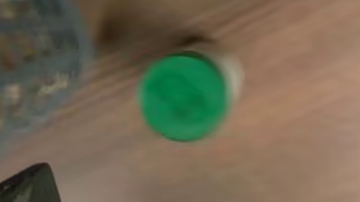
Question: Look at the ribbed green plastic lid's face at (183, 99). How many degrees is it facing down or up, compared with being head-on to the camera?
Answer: 15° down.

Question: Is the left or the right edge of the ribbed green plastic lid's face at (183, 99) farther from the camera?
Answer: Left.

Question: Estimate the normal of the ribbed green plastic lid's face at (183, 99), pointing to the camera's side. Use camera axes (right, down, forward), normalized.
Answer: (-0.24, 0.26, -0.94)

